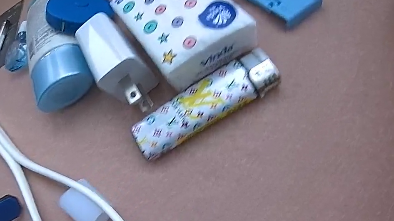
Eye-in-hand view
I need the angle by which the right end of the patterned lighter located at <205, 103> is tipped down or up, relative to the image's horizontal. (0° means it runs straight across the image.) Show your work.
Ends: right <273, 61>; left <138, 148>
Result: Up by 33°.
